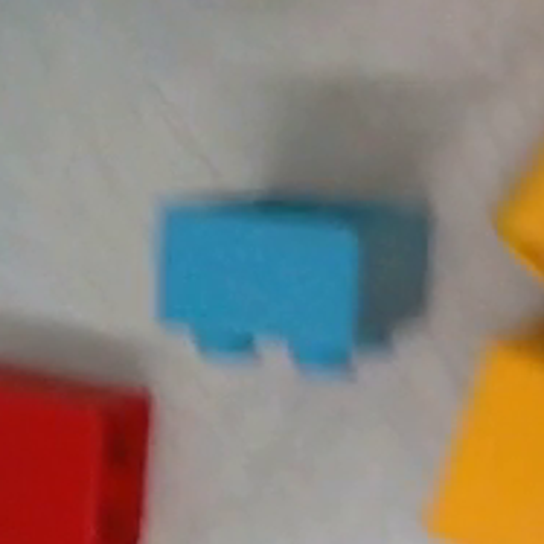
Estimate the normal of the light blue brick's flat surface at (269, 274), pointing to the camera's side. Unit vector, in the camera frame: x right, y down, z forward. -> (-0.47, 0.13, -0.88)
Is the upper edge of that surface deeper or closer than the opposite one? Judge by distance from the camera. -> Closer
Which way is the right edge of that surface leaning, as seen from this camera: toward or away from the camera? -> Toward
